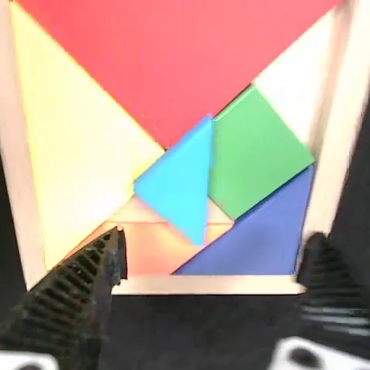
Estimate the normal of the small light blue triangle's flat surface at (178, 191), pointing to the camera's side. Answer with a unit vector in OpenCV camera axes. x=0.11, y=0.44, z=-0.89
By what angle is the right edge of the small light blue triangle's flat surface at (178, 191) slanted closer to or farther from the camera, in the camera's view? 6° farther from the camera
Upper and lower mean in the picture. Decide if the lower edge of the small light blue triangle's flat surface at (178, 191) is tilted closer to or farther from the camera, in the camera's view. farther from the camera
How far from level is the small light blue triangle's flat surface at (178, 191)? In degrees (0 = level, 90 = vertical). 3°
